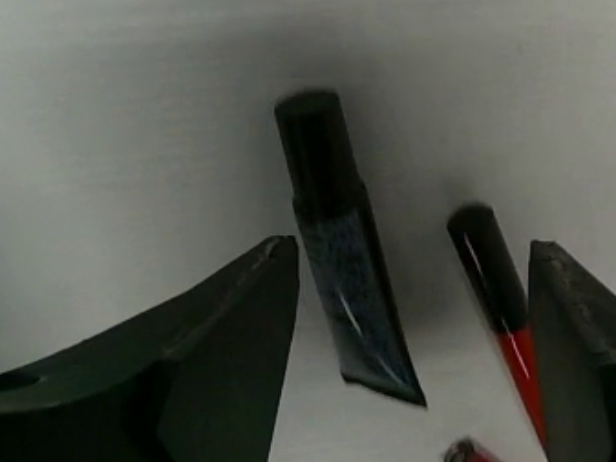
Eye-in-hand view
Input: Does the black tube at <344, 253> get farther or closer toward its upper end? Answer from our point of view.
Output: Closer.
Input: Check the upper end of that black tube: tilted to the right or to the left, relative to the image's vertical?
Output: Left.
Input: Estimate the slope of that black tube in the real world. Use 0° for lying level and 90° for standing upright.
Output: 2 degrees.
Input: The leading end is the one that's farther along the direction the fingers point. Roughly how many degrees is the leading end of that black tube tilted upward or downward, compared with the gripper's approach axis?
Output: 67 degrees up.
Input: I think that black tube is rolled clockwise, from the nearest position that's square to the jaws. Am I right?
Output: No.
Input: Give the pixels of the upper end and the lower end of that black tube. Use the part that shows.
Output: <298, 93> and <392, 416>
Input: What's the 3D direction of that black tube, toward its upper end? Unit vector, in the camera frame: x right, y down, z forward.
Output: [-0.26, -0.83, -0.49]
